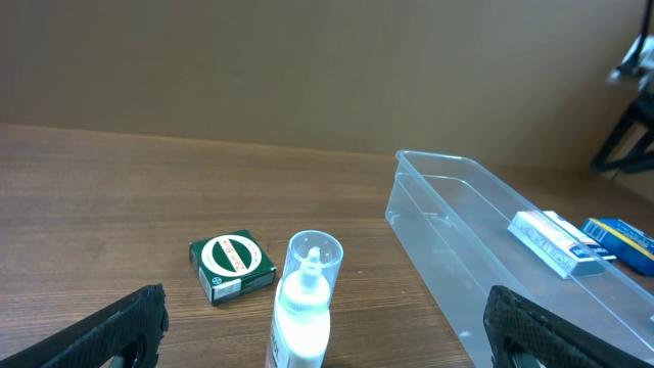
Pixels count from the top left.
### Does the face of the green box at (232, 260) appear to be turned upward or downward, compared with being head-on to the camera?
Upward

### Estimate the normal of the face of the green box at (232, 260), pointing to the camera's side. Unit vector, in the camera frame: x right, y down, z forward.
x=0.23, y=-0.86, z=-0.46

